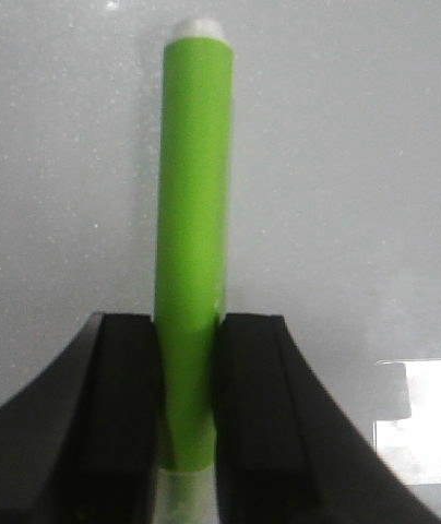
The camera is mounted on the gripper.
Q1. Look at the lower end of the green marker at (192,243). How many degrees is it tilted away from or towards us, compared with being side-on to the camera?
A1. 3 deg away

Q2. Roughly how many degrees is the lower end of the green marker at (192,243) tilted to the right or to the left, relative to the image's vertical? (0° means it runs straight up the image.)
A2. 2 deg left

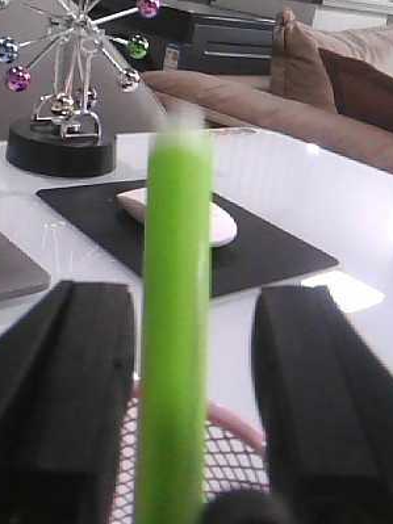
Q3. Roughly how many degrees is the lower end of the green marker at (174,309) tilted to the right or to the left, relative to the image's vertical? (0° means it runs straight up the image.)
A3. 2 deg left

